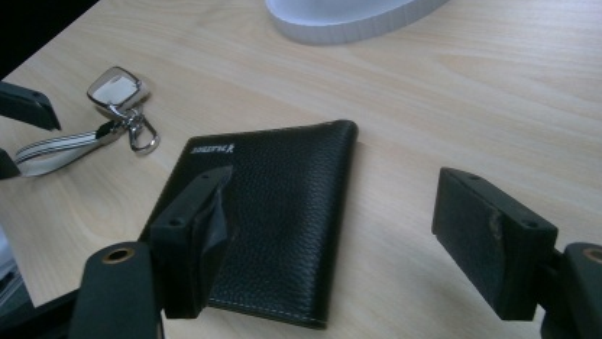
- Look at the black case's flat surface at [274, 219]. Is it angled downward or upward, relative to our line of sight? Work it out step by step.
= Normal (right, down, forward): (-0.36, -0.52, -0.77)
Result: Up.
